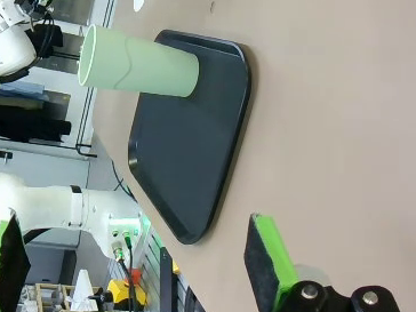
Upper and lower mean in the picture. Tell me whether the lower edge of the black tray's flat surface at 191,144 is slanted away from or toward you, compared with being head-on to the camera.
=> Toward.
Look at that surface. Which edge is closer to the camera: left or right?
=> Right.
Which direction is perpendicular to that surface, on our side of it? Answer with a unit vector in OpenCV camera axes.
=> [-0.86, -0.11, -0.50]
